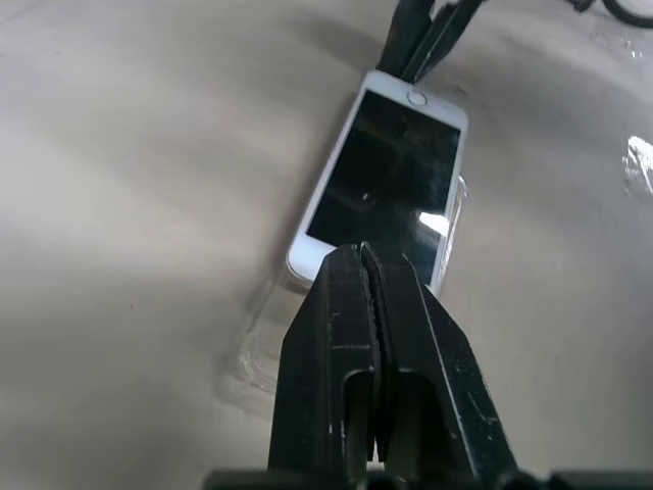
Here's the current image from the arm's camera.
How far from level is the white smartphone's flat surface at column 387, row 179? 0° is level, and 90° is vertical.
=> 3 degrees
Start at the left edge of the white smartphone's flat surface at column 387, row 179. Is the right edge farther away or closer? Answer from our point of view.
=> Farther away
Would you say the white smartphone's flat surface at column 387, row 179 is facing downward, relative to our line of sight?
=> No
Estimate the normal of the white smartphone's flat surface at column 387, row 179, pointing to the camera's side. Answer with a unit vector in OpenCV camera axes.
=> [0.18, -0.46, -0.87]
